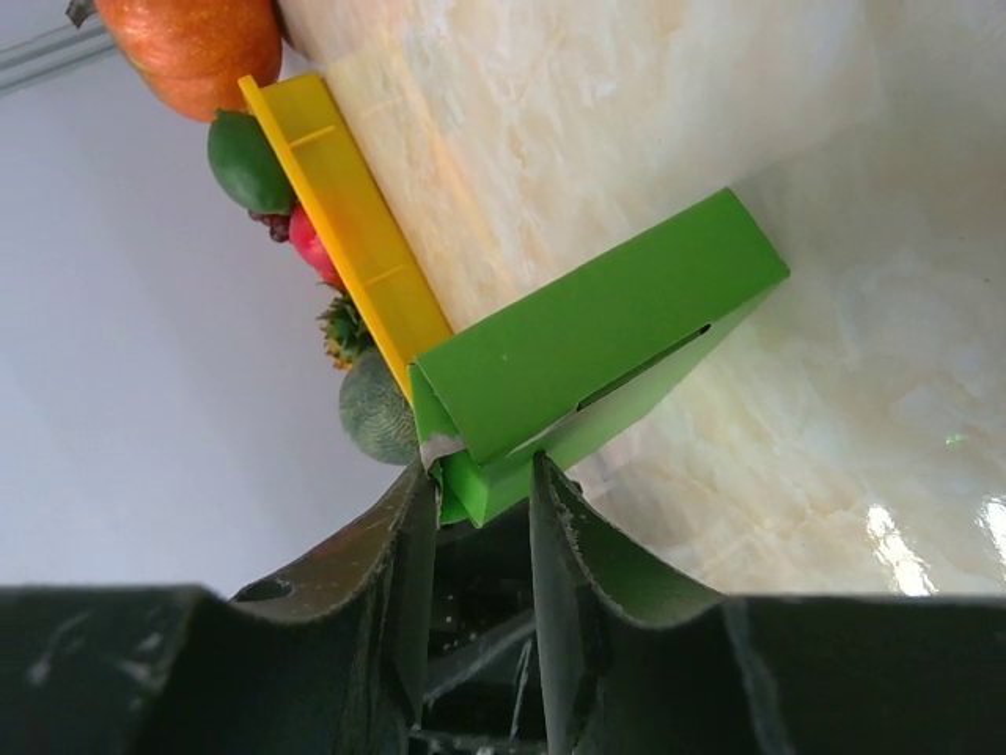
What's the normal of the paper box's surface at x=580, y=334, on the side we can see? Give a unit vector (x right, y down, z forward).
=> (0.07, -0.25, -0.97)
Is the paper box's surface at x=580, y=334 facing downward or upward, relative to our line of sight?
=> Upward.
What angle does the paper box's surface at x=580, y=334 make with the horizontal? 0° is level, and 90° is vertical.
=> 89 deg.
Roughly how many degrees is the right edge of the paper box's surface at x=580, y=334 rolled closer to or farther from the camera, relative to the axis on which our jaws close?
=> Farther from the camera by 3 deg.
